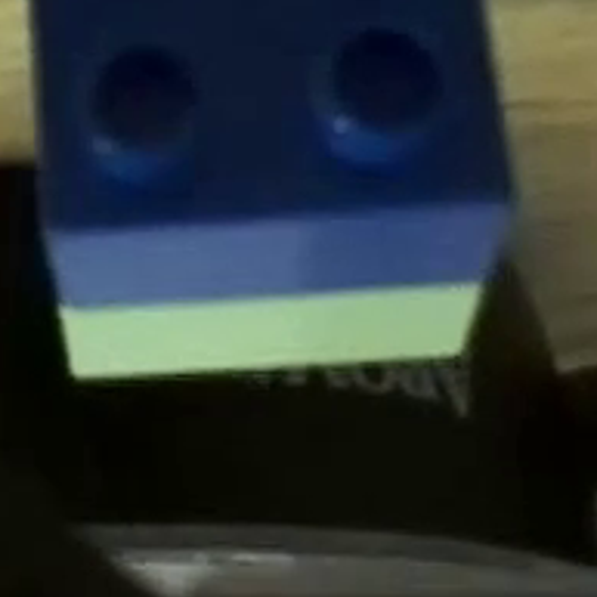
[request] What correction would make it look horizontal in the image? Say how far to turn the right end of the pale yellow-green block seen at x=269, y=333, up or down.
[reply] turn it 4° down
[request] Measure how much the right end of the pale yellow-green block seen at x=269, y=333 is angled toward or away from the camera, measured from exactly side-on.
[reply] 5° away from the camera
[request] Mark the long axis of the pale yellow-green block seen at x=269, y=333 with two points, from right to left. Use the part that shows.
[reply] x=481, y=319 and x=62, y=347
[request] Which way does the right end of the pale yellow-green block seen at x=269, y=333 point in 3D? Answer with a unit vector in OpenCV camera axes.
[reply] (0.99, -0.09, 0.09)
